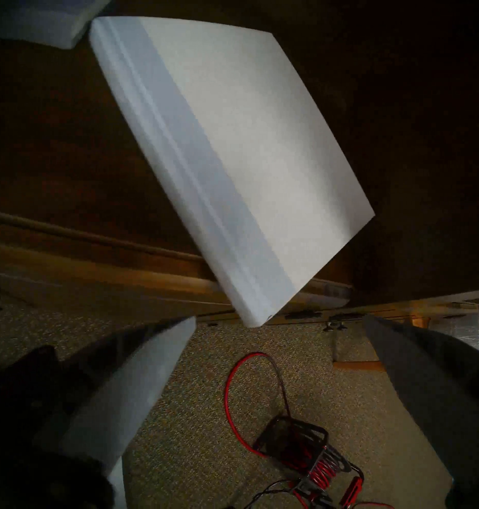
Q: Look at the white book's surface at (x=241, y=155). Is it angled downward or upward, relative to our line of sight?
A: up
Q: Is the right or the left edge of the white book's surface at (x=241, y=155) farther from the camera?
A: right
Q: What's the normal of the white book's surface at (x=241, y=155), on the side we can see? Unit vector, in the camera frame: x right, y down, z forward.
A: [0.47, -0.24, -0.85]
